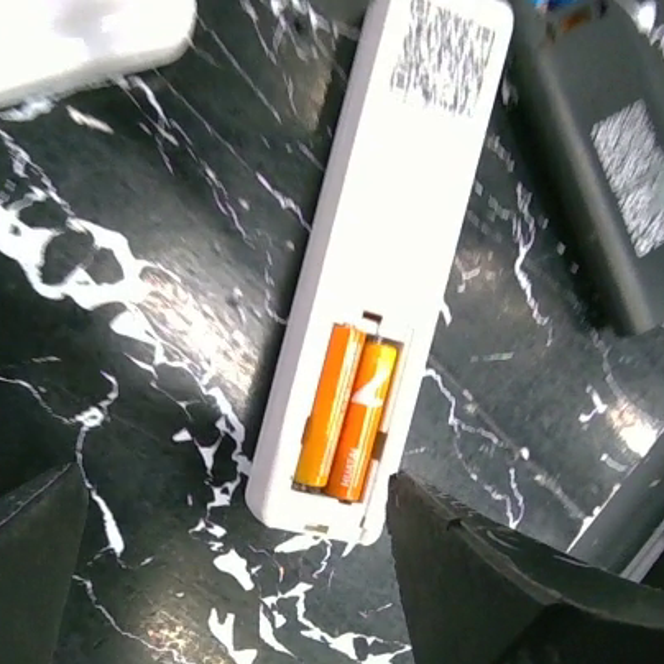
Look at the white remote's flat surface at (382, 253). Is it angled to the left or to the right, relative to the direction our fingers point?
To the right
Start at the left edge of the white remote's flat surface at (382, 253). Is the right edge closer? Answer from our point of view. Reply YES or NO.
NO
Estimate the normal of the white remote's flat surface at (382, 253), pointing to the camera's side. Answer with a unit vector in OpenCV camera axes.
(0.35, 0.02, -0.94)
